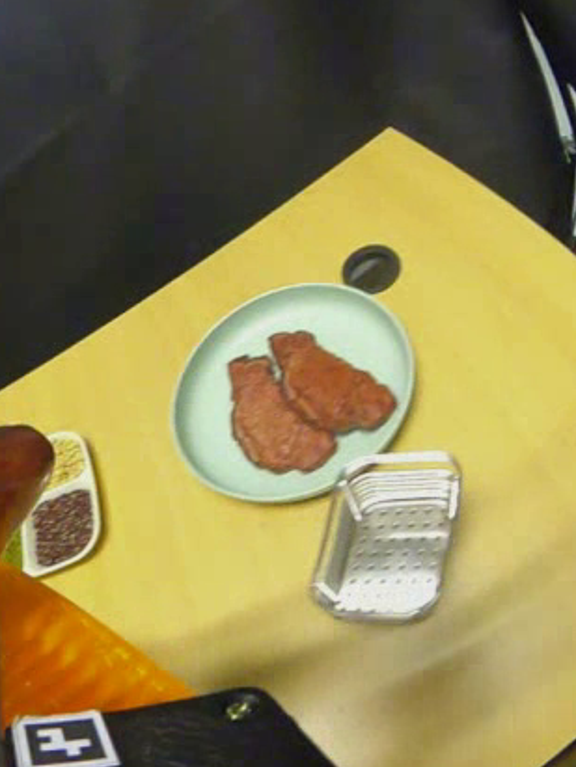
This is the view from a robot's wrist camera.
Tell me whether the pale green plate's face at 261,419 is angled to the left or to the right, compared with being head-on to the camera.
To the left.
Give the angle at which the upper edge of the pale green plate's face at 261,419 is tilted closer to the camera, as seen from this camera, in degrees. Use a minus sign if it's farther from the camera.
-28
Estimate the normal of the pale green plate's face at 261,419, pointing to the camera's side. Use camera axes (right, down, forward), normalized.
x=-0.31, y=-0.49, z=-0.82
